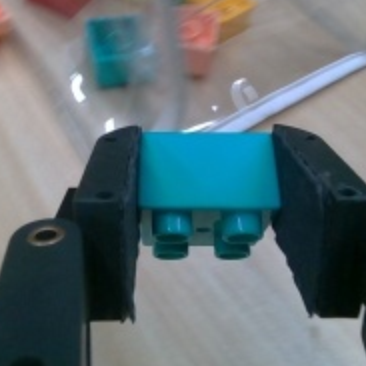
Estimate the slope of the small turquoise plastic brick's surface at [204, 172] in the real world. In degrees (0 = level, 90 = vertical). 12 degrees
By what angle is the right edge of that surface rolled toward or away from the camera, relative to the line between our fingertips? Away from the camera by 1 degree
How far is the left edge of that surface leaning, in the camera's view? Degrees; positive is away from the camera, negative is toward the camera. -6
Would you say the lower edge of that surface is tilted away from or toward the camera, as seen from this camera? Toward the camera
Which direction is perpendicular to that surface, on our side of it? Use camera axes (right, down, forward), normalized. x=0.06, y=-0.36, z=-0.93
